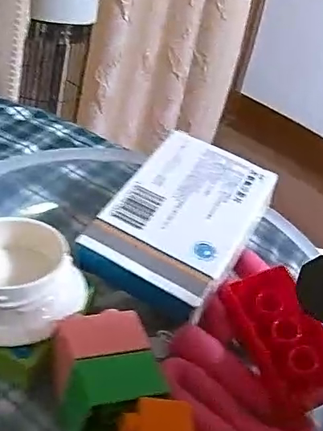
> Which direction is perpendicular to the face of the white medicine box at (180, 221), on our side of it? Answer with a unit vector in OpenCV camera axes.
x=0.09, y=-0.68, z=-0.73
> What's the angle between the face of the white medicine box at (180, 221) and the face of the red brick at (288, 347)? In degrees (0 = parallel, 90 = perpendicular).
10 deg
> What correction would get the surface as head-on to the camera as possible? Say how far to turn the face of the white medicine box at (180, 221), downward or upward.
Turn it down by 43 deg
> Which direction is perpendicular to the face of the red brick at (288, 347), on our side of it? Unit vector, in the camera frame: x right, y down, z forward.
x=-0.05, y=-0.75, z=-0.66
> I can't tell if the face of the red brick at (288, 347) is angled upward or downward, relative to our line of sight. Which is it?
Up
